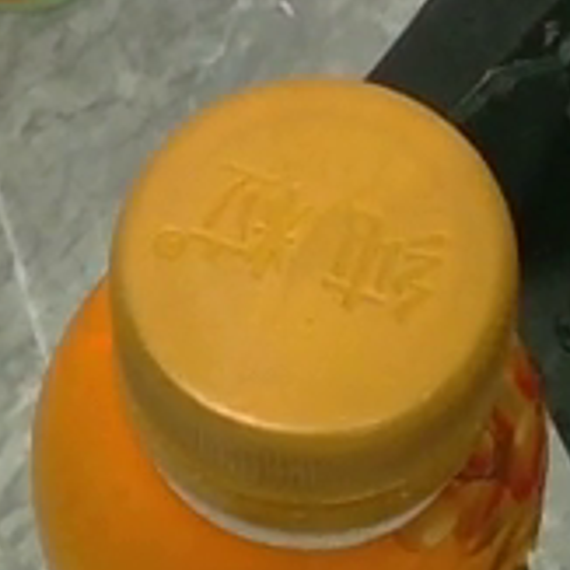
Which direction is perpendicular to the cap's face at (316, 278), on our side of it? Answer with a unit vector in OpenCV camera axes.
(-0.09, -0.35, -0.93)
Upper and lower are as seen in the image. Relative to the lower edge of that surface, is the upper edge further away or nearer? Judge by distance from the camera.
Further away
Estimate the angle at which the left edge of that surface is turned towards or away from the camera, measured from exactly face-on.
5 degrees away
